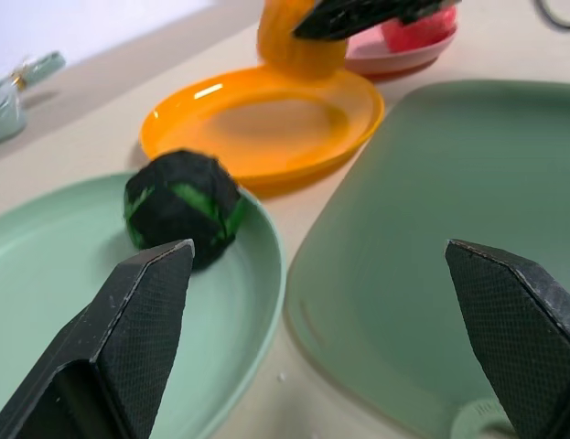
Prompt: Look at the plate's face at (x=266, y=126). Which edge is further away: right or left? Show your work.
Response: Normal (right, down, forward): x=-0.12, y=-0.73, z=-0.67
Result: left

